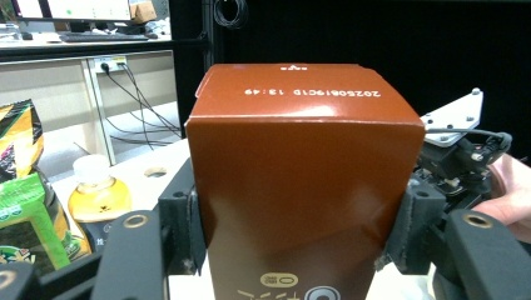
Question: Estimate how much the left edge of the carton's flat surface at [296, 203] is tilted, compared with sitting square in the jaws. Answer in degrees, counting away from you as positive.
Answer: -1

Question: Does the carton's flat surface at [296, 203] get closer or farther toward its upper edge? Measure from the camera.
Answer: closer

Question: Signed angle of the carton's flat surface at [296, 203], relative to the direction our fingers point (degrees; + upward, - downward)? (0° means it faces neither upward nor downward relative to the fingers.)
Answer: -12

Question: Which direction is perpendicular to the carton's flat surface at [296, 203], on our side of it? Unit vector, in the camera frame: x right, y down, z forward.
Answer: x=0.01, y=0.49, z=-0.87

